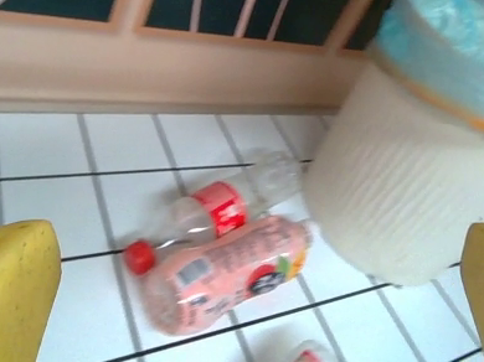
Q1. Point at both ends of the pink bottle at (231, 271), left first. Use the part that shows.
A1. (147, 314) and (309, 231)

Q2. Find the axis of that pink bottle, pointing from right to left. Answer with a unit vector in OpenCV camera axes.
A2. (-0.74, 0.25, -0.62)

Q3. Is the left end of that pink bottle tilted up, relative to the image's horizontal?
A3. nope

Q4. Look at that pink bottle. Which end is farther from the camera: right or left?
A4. the right end

